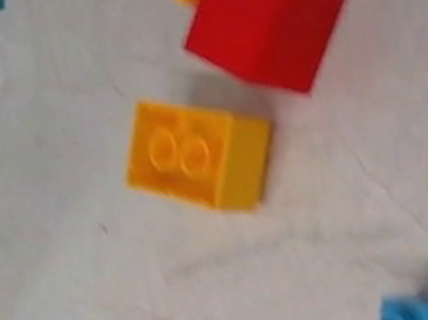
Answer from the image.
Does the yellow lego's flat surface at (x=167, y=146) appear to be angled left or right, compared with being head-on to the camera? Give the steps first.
Normal (right, down, forward): (-0.69, 0.00, -0.72)
Result: left

